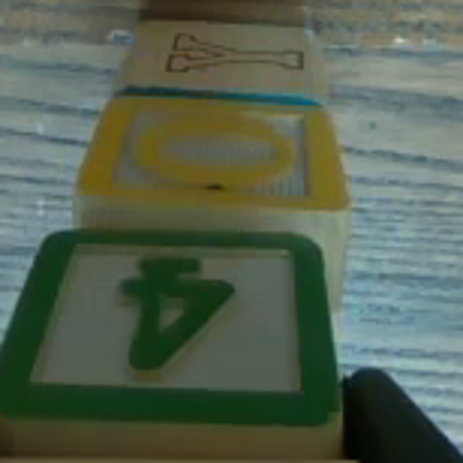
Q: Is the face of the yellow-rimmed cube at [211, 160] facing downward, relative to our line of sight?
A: no
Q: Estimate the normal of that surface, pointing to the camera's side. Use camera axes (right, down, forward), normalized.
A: (0.07, -0.85, -0.52)
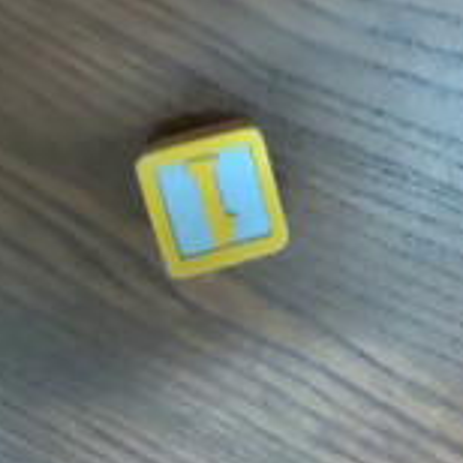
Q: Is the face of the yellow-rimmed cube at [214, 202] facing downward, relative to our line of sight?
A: yes
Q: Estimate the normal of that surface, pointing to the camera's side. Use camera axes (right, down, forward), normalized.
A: (-0.01, 0.21, -0.98)
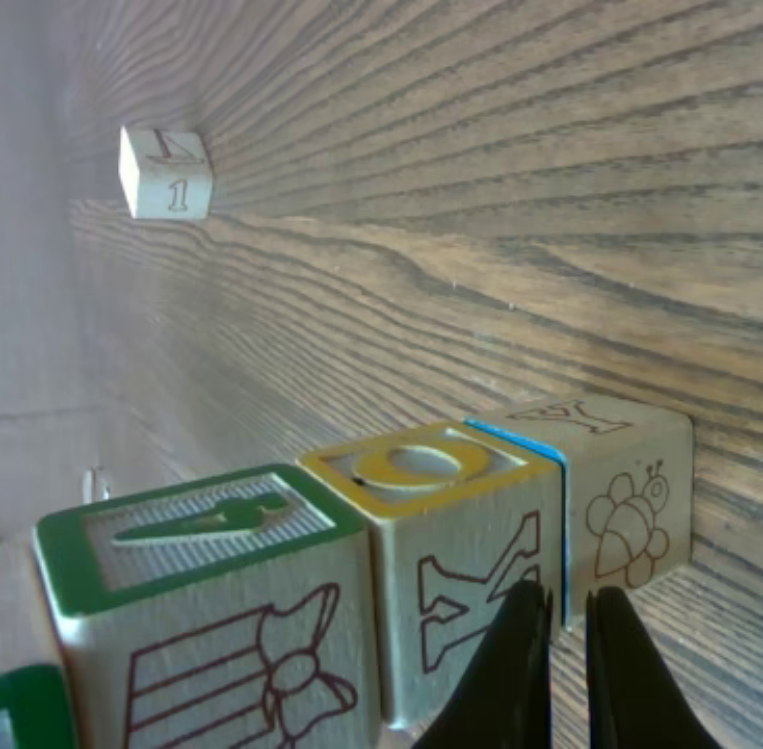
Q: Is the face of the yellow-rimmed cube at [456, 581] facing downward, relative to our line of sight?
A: yes
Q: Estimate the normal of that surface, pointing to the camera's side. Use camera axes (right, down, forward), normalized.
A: (0.47, 0.13, -0.87)
